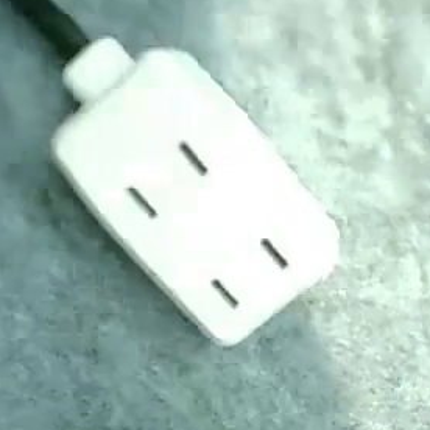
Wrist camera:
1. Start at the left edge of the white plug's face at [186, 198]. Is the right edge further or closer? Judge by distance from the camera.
closer
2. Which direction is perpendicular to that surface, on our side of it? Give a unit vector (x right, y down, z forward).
(-0.12, 0.17, -0.98)
